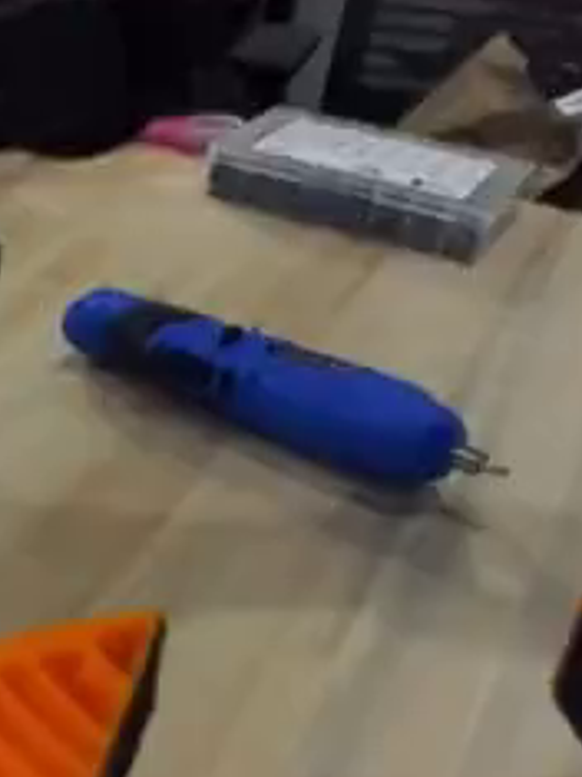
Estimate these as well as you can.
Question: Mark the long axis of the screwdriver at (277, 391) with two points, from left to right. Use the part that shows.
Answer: (67, 308) and (500, 479)

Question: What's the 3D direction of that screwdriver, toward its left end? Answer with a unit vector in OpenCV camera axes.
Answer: x=-0.86, y=-0.36, z=0.36

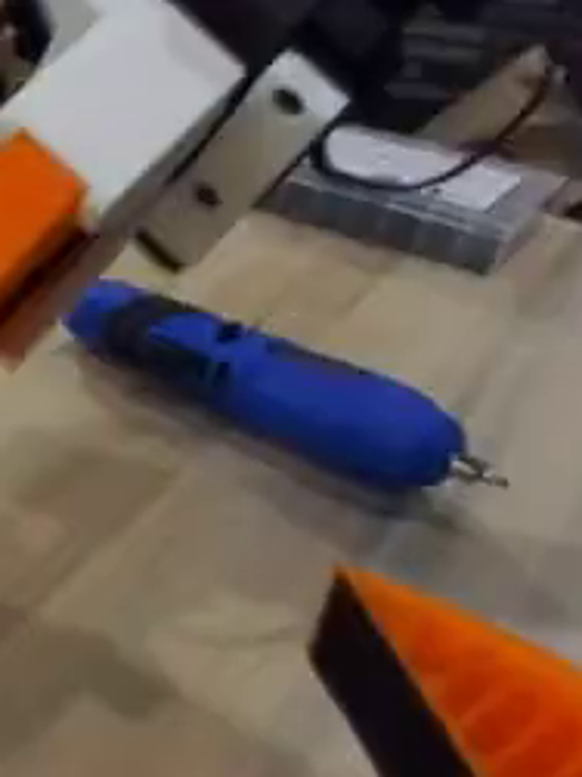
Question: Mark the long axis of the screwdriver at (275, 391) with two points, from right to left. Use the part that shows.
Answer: (502, 490) and (73, 303)

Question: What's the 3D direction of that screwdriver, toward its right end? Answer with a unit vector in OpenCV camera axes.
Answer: x=0.84, y=0.41, z=-0.35

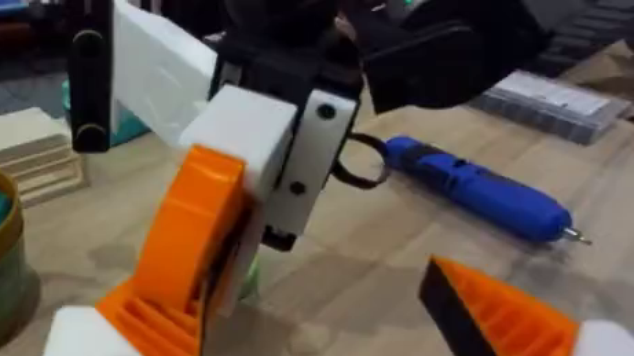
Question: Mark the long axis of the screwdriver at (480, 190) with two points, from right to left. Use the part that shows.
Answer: (589, 245) and (386, 142)

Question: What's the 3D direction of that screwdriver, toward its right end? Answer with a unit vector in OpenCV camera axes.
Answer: x=0.69, y=0.46, z=-0.57

